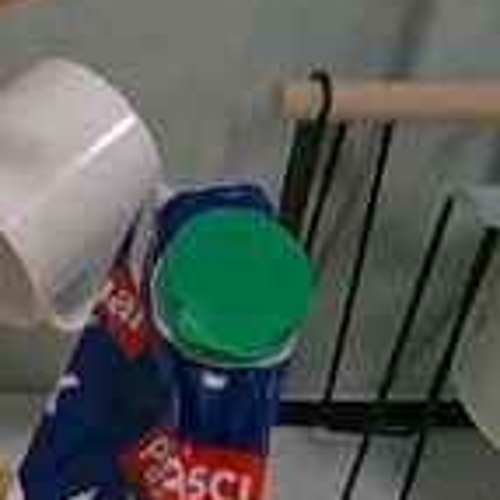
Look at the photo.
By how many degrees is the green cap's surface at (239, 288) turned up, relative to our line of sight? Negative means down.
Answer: 29
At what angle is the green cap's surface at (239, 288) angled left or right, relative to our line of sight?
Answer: 12 degrees right.
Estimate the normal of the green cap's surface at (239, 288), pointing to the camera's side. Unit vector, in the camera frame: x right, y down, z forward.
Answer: x=0.19, y=-0.50, z=-0.85
